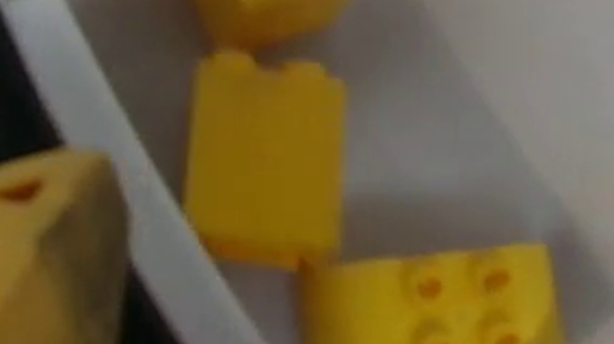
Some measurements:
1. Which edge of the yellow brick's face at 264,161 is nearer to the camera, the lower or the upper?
lower
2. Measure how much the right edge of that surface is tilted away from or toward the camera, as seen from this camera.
11° away
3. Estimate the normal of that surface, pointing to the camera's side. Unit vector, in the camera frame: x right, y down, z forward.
x=0.23, y=-0.20, z=-0.95
